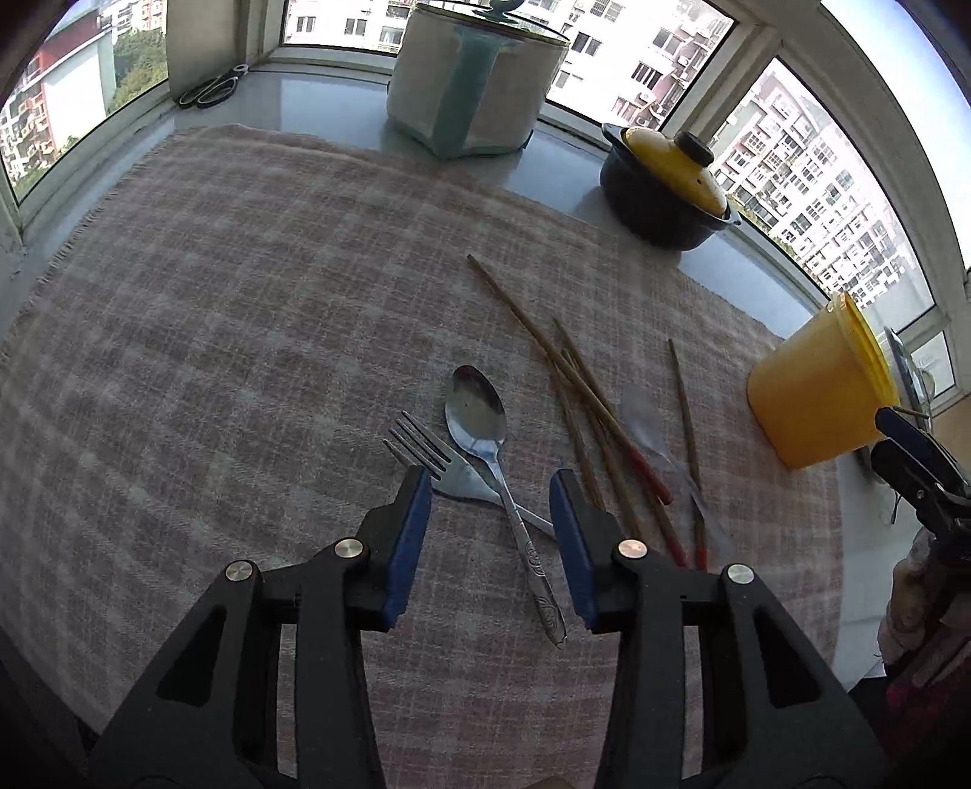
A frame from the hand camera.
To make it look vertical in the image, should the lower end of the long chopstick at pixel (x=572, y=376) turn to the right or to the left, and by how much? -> Turn it 39° left
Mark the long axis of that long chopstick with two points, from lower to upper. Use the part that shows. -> (x=670, y=503) and (x=467, y=255)
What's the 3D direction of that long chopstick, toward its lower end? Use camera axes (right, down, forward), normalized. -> x=0.60, y=0.78, z=-0.19
